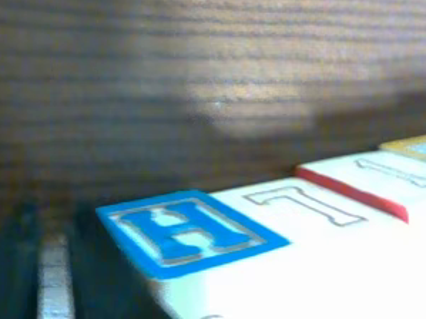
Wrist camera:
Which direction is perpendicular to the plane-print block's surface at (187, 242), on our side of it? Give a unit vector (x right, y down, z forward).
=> (0.03, -0.95, -0.30)
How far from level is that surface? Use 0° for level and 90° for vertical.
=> 90 degrees.
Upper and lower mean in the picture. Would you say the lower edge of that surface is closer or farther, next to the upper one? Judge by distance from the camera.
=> Closer.
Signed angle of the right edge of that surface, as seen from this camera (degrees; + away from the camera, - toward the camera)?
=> 5
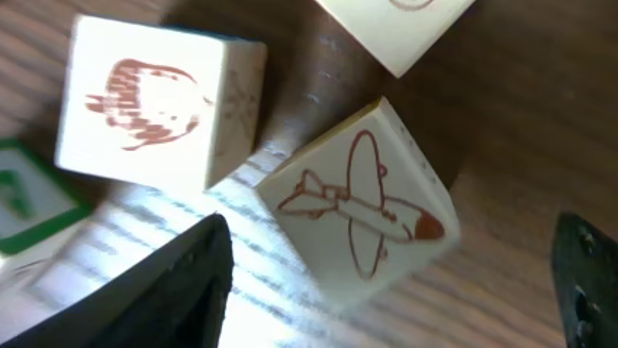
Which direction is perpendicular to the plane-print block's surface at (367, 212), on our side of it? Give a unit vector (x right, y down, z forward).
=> (-0.21, 0.24, -0.95)
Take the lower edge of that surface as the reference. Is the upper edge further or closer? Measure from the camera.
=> Closer.
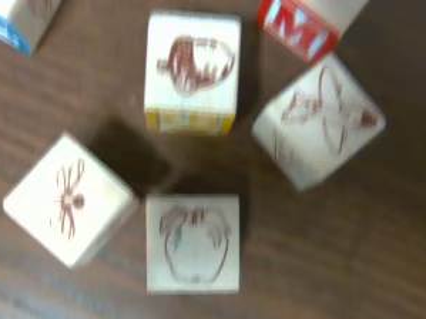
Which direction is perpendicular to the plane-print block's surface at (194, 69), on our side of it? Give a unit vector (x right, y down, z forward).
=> (0.07, -0.19, -0.98)
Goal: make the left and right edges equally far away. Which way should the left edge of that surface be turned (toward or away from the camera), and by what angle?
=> Turn it 2 degrees away from the camera.
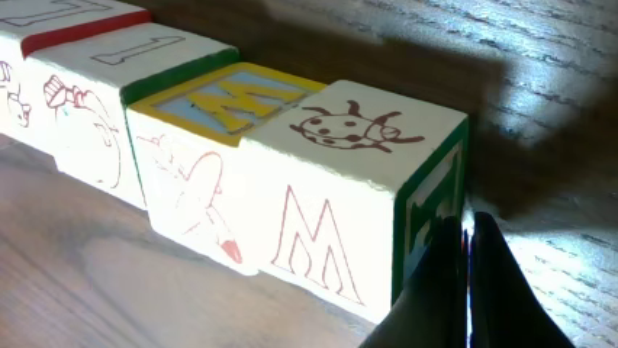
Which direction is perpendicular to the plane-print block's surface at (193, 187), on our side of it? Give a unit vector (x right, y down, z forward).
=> (-0.63, 0.43, -0.64)
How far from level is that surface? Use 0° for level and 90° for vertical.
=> 3 degrees.
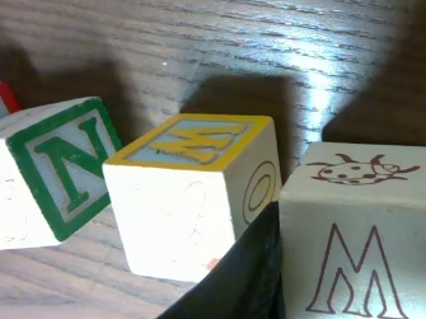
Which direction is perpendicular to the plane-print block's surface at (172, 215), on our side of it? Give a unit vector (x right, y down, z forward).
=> (-0.45, 0.44, -0.77)
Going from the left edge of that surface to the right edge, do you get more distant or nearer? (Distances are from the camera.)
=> Nearer.
